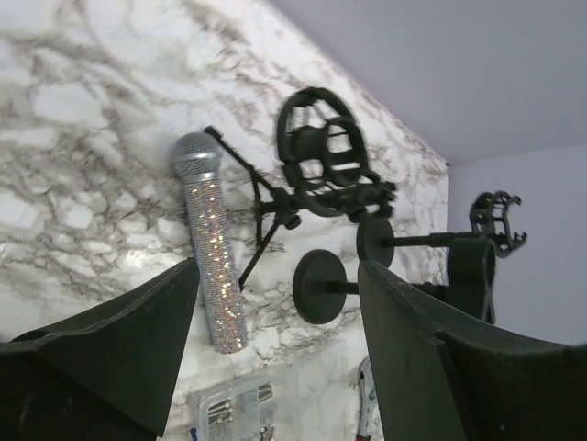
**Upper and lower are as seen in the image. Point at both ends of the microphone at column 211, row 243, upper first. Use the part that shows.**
column 192, row 133 and column 232, row 353

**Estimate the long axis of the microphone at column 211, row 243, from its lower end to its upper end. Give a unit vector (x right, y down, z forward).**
x=-0.15, y=-0.98, z=-0.11

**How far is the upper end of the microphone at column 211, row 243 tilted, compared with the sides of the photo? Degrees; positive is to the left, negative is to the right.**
10

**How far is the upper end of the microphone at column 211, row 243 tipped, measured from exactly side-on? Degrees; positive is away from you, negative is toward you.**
-9

